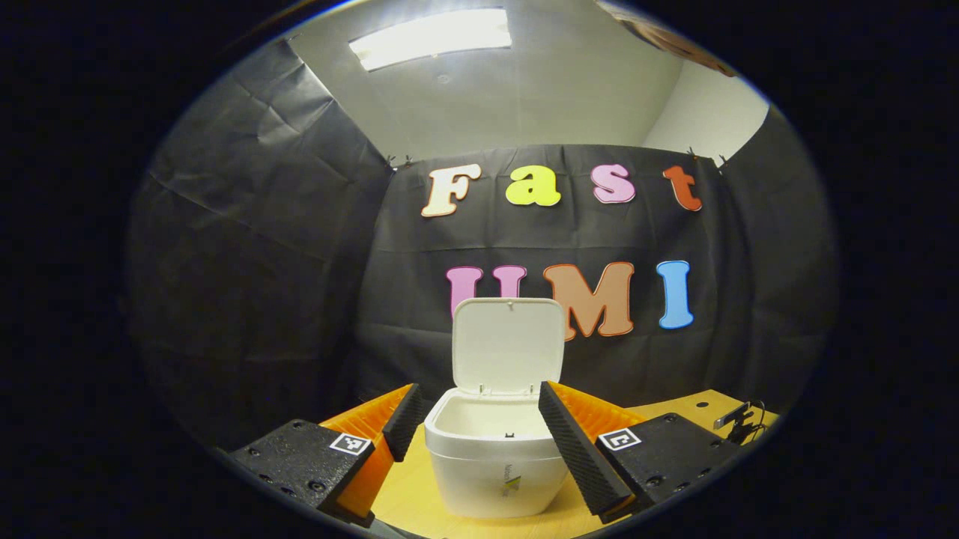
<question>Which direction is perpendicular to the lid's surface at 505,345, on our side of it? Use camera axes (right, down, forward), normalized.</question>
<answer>[-0.03, -0.07, -1.00]</answer>
